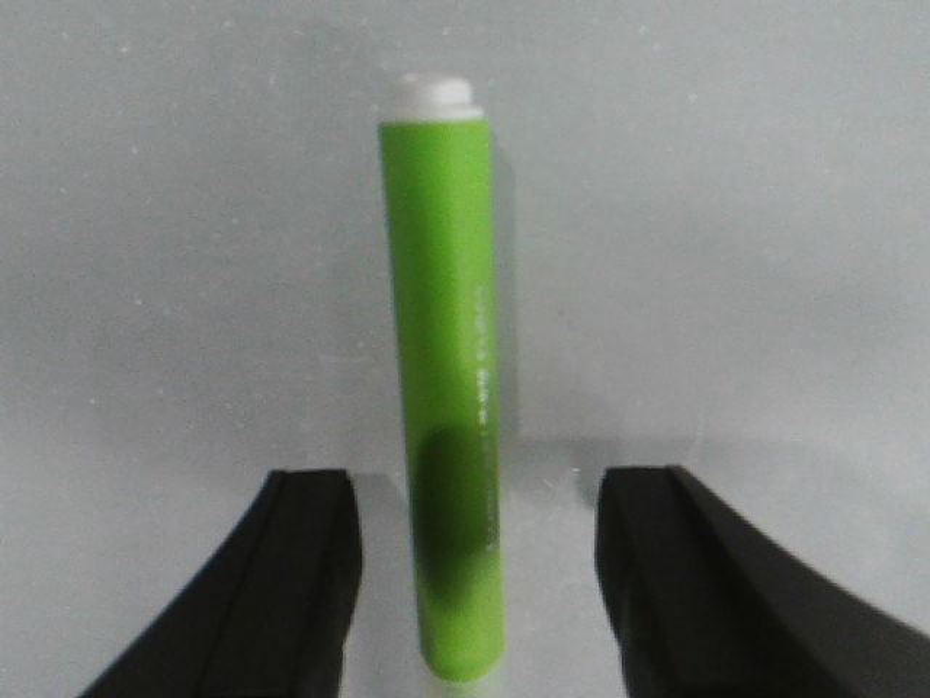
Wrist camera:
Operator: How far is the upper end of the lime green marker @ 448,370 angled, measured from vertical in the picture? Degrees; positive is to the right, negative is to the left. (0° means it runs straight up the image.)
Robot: -3
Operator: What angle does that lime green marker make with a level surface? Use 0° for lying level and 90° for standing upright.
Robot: 2°
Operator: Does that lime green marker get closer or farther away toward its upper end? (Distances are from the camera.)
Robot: closer
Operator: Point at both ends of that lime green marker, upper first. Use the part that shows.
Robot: 434,73 and 464,681
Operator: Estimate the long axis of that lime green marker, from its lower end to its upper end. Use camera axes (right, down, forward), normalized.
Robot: x=-0.04, y=-0.94, z=-0.34
